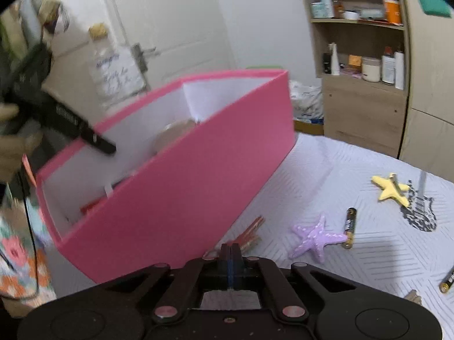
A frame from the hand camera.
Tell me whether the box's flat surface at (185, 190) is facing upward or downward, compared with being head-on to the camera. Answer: downward
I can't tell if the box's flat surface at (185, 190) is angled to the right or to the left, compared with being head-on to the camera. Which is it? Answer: to the right
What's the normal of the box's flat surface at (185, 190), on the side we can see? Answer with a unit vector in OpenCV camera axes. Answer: (0.77, 0.21, -0.60)
